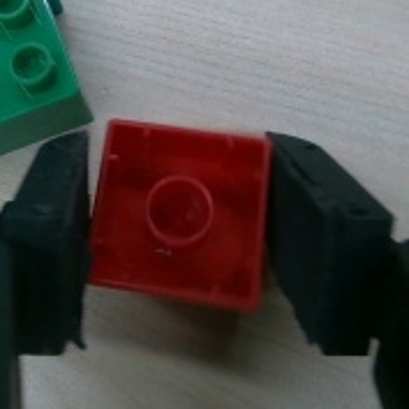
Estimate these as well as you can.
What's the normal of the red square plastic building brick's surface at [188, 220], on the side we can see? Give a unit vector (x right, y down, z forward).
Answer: [0.06, -0.21, -0.98]
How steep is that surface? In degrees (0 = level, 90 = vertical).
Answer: 3 degrees
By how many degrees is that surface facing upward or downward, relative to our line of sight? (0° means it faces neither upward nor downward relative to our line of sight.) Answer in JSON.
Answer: {"direction": "up", "degrees": 10}
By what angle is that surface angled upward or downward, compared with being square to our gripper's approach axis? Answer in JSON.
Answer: {"direction": "up", "degrees": 38}
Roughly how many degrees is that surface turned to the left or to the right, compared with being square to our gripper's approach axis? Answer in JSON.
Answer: {"direction": "left", "degrees": 6}
